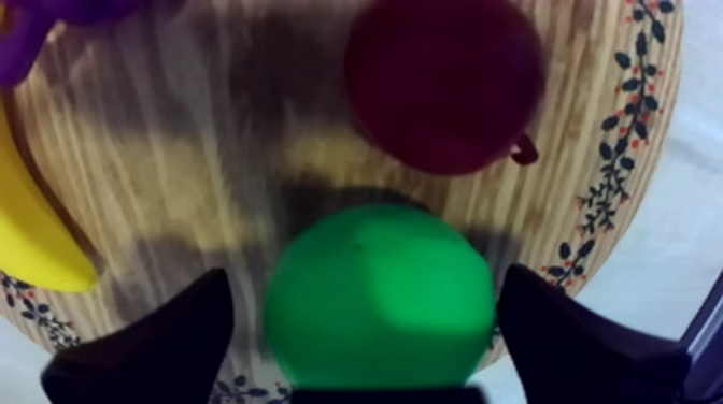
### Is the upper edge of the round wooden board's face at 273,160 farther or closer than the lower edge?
Closer

